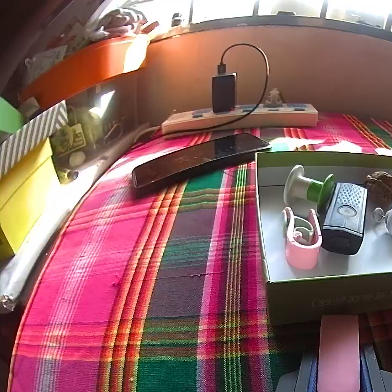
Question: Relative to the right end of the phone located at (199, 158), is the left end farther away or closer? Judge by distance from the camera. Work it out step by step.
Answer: Ends: left (132, 184); right (269, 140)
Axis, right to left (right, down, forward): x=-0.93, y=0.32, z=-0.20
Result: Closer

